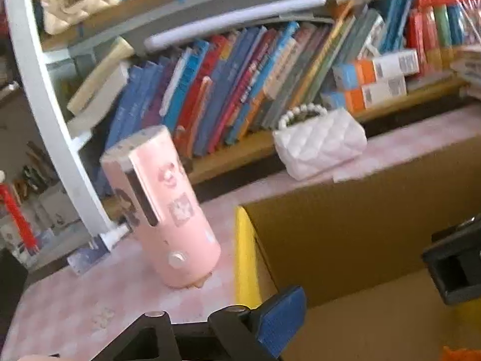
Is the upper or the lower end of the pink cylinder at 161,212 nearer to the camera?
the upper end
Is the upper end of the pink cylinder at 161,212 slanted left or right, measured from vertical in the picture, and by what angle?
26° left
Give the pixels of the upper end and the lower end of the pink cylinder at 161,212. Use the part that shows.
129,136 and 201,284
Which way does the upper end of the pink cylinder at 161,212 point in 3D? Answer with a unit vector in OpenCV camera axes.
[-0.34, -0.86, -0.38]
